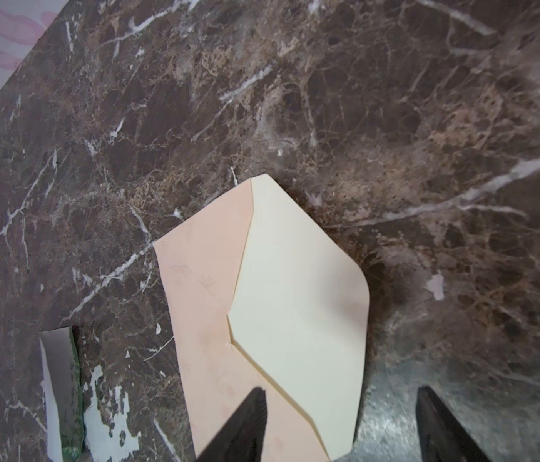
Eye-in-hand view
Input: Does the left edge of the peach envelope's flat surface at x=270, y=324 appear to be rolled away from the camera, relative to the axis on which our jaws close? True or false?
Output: True.
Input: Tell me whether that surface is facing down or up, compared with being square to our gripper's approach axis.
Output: Up.
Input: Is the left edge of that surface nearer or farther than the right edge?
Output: Farther.
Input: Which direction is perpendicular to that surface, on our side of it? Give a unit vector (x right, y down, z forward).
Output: (-0.65, -0.01, -0.76)
